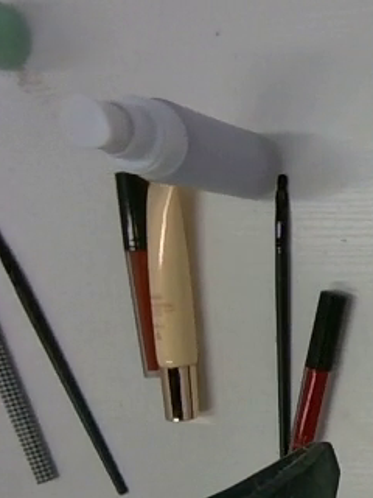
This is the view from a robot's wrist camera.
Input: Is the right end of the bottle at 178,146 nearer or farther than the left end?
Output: farther
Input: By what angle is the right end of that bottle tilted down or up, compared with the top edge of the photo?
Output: down by 15°
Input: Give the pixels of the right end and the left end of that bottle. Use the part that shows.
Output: 278,172 and 61,115
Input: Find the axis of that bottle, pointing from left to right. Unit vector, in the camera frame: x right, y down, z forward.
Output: x=0.64, y=0.00, z=0.77
